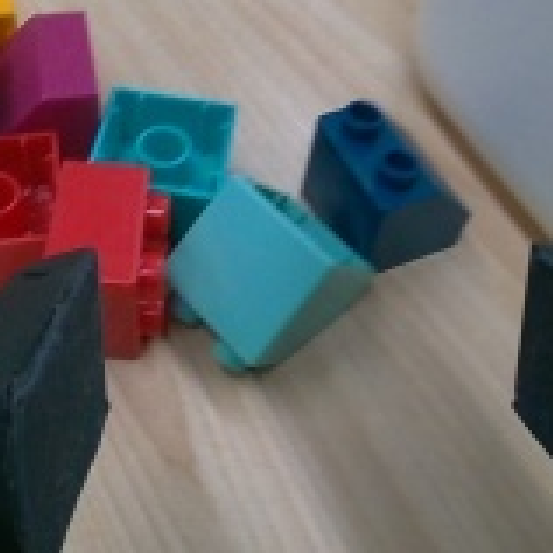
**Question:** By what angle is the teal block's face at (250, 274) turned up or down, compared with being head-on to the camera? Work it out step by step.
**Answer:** Normal (right, down, forward): [-0.38, 0.01, -0.92]
Result: 1° down

